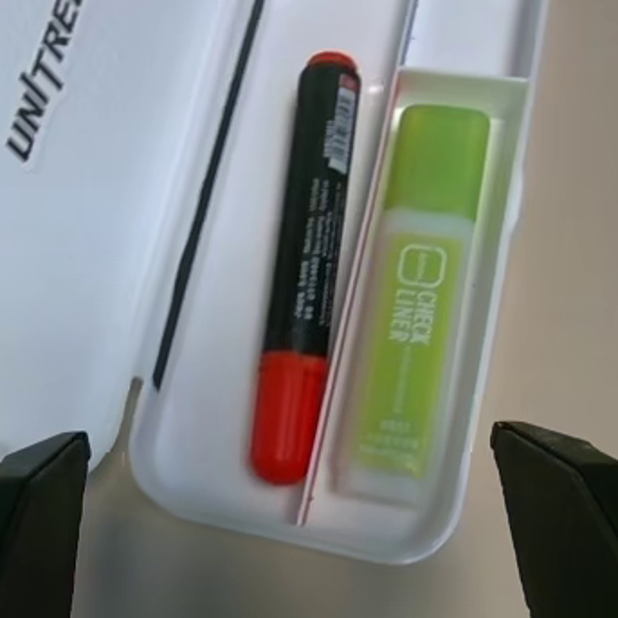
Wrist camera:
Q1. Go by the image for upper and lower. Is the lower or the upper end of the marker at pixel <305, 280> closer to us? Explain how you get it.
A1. Ends: upper <335, 51>; lower <278, 484>
Axis, lower to upper (right, down, forward): [0.11, -0.92, 0.37]
Result: lower

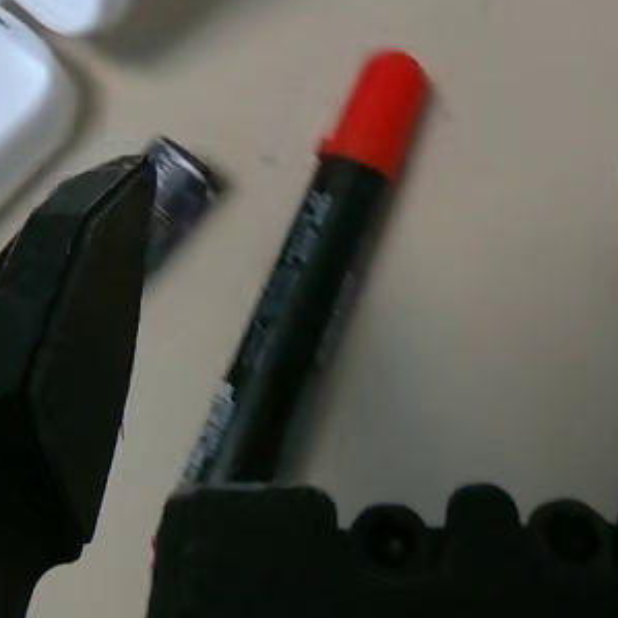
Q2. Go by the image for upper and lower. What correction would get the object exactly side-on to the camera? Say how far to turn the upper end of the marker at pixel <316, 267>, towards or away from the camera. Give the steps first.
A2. Ends: upper <407, 54>; lower <217, 497>
Axis, lower to upper (right, down, forward): [0.39, -0.90, 0.19]
Result: turn it 15° towards the camera

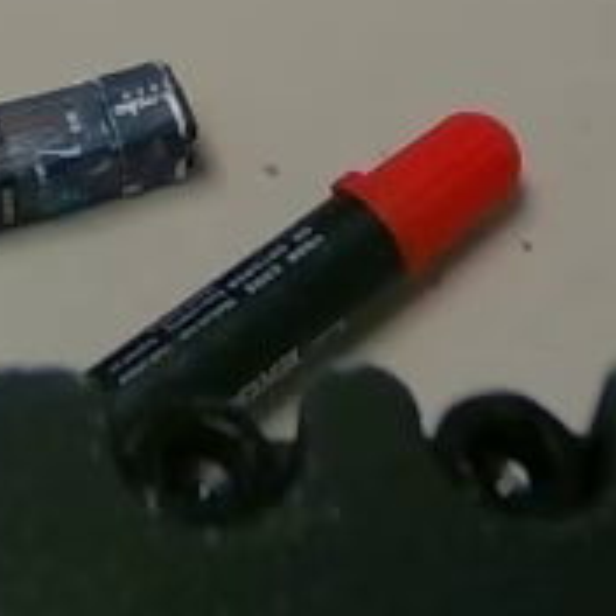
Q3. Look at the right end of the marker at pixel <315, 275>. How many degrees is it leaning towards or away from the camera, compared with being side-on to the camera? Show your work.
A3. Ends: right <511, 134>; left <114, 418>
Axis, left to right (right, down, forward): [0.76, -0.53, 0.38]
Result: 24° away

